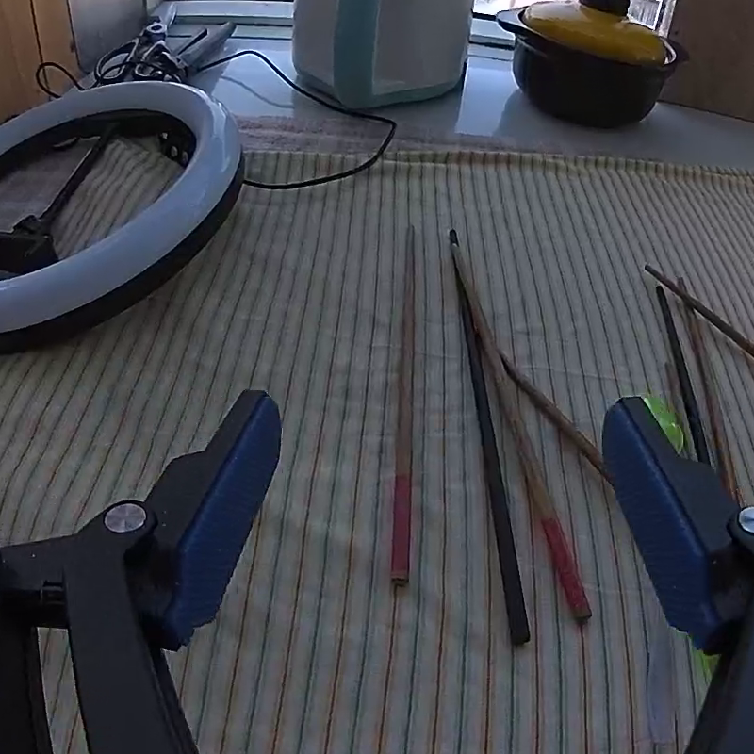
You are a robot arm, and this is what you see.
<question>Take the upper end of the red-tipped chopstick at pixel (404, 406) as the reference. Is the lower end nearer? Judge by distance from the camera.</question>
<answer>Yes.</answer>
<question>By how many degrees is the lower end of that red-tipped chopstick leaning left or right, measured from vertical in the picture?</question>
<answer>2 degrees left.</answer>
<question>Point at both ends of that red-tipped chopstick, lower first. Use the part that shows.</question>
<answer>(399, 585) and (411, 225)</answer>
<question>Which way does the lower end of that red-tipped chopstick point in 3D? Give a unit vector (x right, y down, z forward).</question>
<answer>(-0.06, 0.79, -0.61)</answer>
